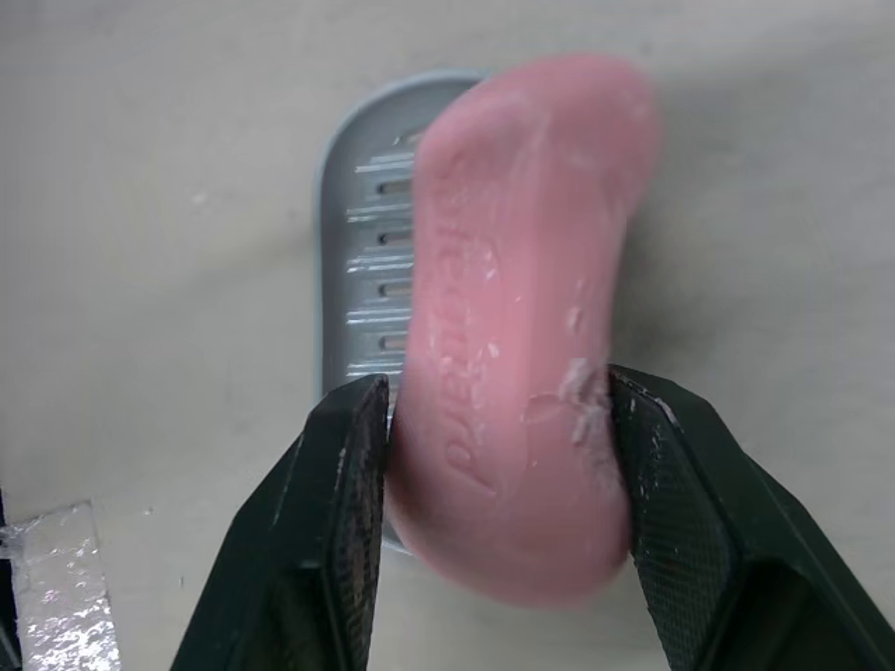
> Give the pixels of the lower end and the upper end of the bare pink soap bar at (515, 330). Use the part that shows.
(500, 601) and (529, 53)
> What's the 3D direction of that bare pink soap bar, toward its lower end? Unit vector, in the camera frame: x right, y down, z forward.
[-0.06, 0.99, -0.08]
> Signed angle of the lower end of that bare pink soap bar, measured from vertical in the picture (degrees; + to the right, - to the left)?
-3
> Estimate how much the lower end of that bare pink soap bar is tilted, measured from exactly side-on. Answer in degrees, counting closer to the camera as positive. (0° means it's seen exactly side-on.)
7
